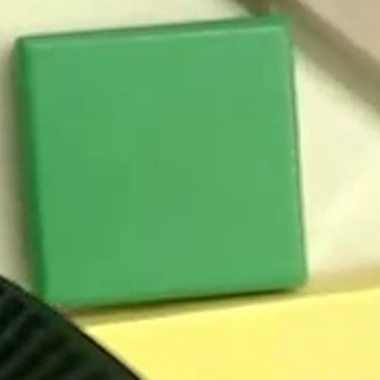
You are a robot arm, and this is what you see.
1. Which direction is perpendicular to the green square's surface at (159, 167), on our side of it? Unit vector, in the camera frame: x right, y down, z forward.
(0.24, 0.11, -0.96)
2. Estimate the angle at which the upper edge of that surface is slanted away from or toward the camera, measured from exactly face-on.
5 deg toward
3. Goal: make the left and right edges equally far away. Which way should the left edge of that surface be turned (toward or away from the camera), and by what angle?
turn it 12 deg away from the camera
